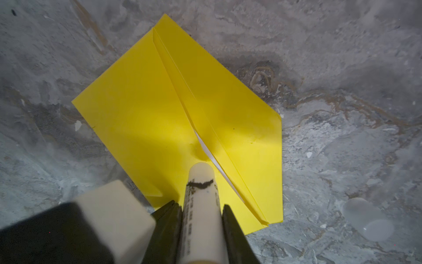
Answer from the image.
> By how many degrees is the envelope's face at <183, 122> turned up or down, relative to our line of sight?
16 degrees down
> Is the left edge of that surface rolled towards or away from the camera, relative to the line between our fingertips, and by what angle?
7 degrees away
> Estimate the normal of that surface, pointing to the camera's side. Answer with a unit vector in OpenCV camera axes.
(-0.04, 0.32, -0.95)
